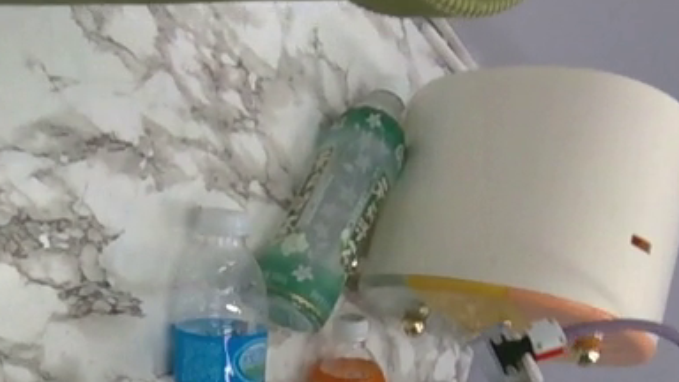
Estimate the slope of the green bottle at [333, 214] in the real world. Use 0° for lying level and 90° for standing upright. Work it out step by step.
Ends: lower [282, 327]; upper [389, 92]
Axis, upper to lower (right, down, forward): x=-0.37, y=0.79, z=-0.50
Up: x=0.83, y=0.07, z=-0.55
Result: 1 deg
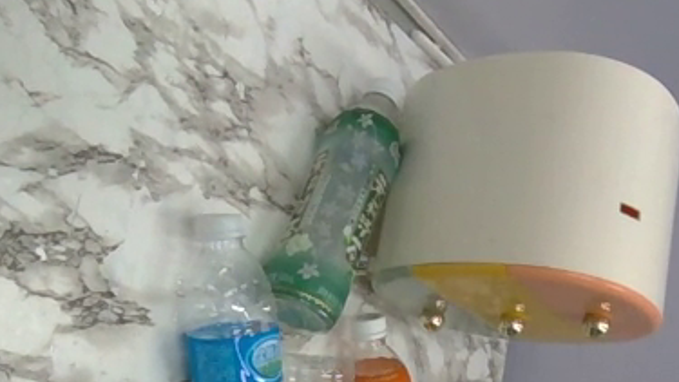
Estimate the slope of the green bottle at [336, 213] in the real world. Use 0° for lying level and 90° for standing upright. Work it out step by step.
Ends: upper [379, 91]; lower [296, 327]
Axis, lower to upper (right, down, forward): x=0.30, y=-0.80, z=0.51
Up: x=0.80, y=-0.05, z=-0.60
Result: 2 deg
